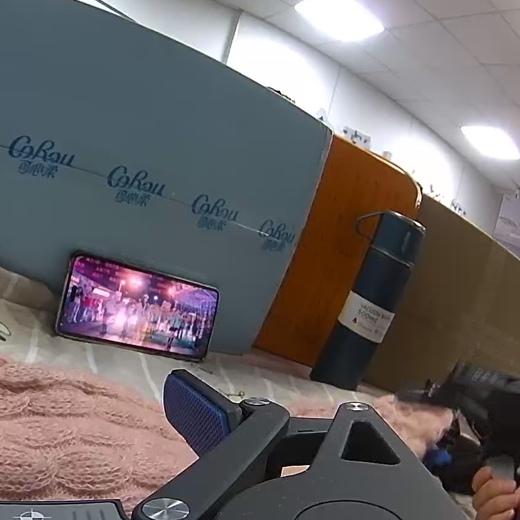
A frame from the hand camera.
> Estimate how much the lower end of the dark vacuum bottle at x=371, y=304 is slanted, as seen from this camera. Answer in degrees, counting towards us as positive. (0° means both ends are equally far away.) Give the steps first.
Ends: lower x=329, y=389; upper x=405, y=215
Axis, upper to lower (right, down, forward): [-0.39, 0.92, 0.11]
Result: -5
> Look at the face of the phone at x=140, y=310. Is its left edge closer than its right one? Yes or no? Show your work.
Normal (right, down, forward): [0.69, -0.09, -0.72]
Result: yes
